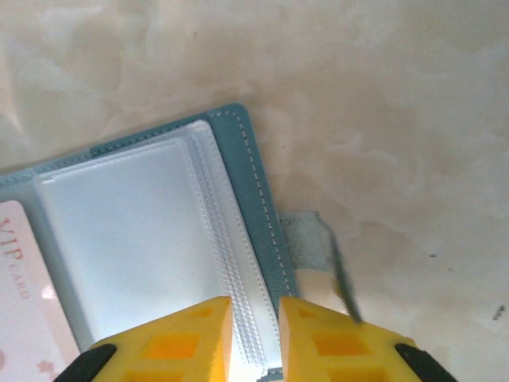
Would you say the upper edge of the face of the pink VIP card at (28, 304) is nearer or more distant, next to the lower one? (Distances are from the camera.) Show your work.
Normal (right, down, forward): x=-0.05, y=0.15, z=-0.99
Result: nearer
